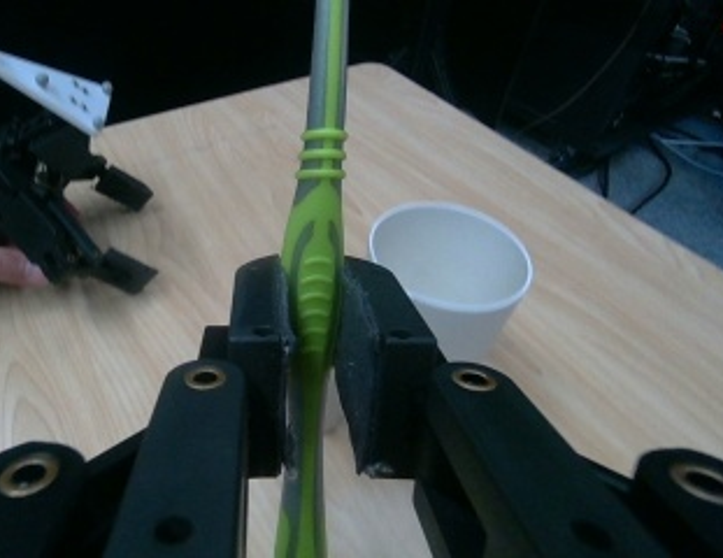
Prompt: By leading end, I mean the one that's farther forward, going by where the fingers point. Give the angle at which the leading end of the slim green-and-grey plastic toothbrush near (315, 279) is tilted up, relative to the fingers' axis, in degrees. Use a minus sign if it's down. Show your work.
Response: Ends: upper (332, 1); lower (298, 556)
Axis, lower to upper (right, down, forward): (0.06, -1.00, -0.03)
Fingers: (-0.19, -0.31, 0.93)
Result: 75

